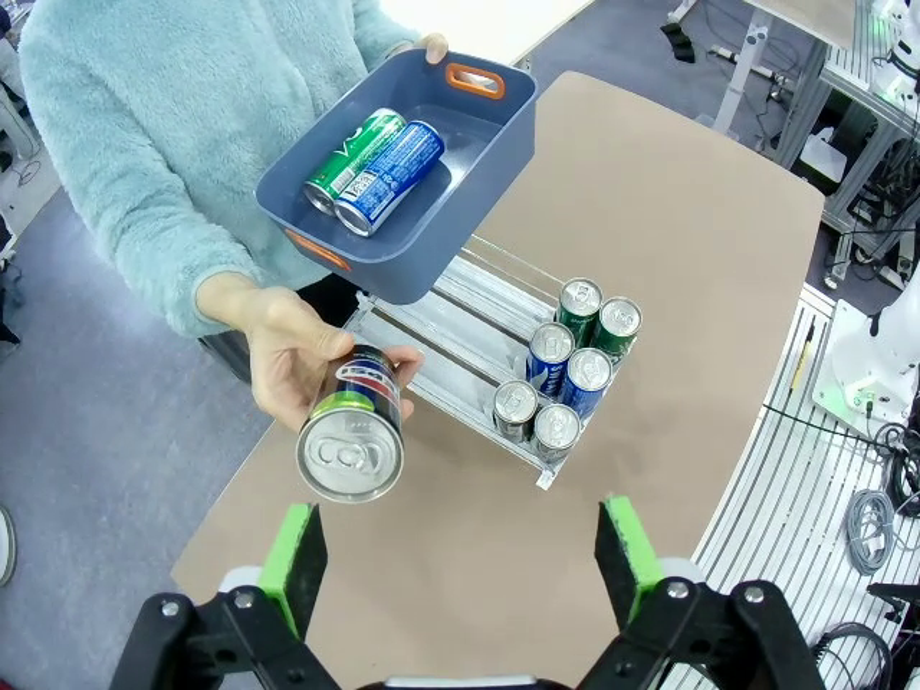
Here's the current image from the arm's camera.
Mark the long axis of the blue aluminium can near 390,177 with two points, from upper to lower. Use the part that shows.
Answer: 435,130 and 347,226
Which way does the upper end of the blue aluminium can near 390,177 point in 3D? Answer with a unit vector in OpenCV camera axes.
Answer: x=0.55, y=-0.79, z=0.27
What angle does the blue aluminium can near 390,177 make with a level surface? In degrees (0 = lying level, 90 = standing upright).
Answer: 0°
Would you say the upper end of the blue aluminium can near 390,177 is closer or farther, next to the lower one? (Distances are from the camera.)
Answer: farther
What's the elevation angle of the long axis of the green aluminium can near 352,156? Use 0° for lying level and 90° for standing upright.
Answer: 2°
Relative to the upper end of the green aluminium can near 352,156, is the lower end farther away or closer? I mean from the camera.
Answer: closer
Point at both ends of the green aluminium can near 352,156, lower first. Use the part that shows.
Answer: 309,201 and 397,112
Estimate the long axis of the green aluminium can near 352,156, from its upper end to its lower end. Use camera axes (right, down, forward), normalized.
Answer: x=-0.58, y=0.78, z=-0.24
